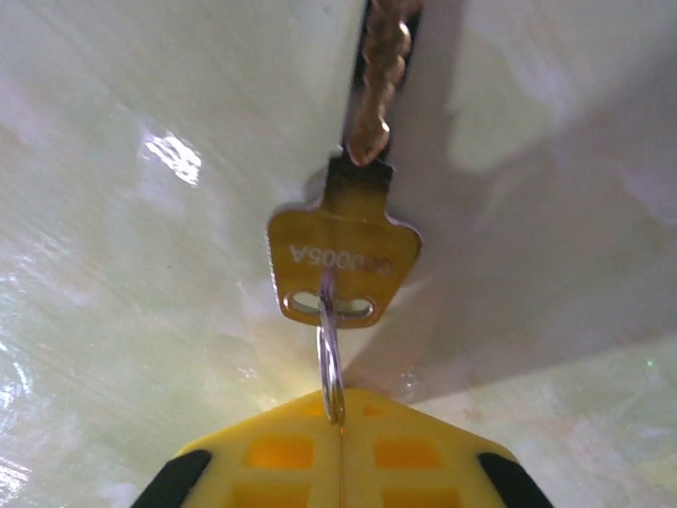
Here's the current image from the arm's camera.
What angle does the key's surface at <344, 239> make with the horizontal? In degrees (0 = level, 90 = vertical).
2°
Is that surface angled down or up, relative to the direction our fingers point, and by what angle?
4° down
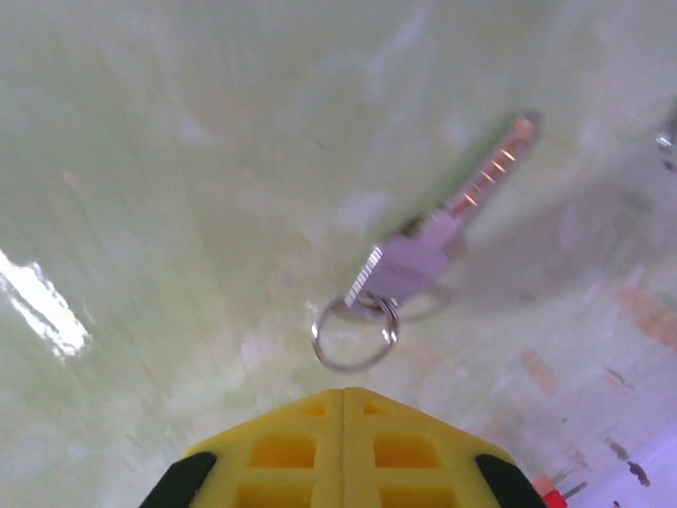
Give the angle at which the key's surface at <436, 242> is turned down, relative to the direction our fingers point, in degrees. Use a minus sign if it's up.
15
